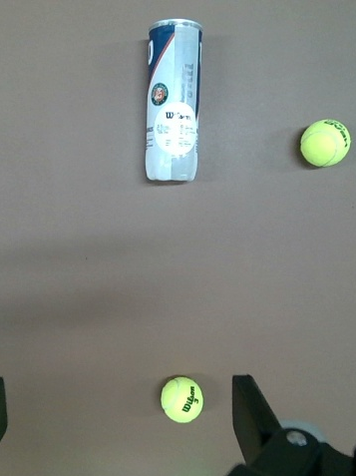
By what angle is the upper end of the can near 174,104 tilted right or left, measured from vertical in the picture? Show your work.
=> Ends: upper 175,19; lower 172,180
Result: 1° right
